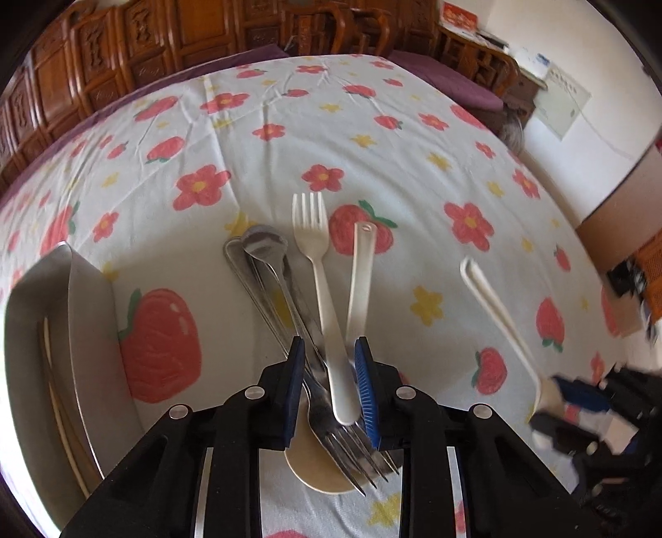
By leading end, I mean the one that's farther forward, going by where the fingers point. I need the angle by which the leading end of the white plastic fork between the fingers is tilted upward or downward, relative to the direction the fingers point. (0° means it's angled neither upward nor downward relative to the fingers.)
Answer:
38 degrees up
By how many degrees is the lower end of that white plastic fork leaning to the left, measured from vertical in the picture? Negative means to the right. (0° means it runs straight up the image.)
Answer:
-11
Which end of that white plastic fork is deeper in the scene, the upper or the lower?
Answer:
upper
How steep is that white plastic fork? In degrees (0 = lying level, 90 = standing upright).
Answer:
13 degrees
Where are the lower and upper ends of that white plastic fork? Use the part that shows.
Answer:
(350, 425) and (304, 192)
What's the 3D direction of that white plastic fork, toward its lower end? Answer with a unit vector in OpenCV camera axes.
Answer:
x=0.17, y=0.76, z=-0.62
